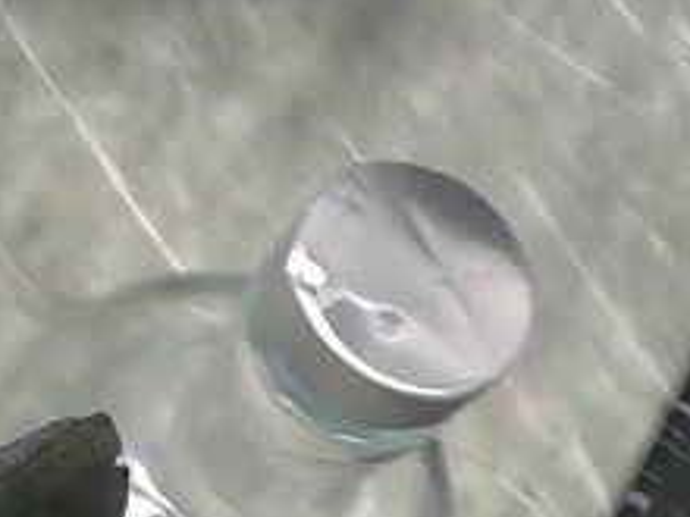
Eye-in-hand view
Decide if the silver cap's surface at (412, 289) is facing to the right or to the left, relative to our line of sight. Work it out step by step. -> Normal (right, down, forward): [0.33, -0.39, -0.86]
Result: right
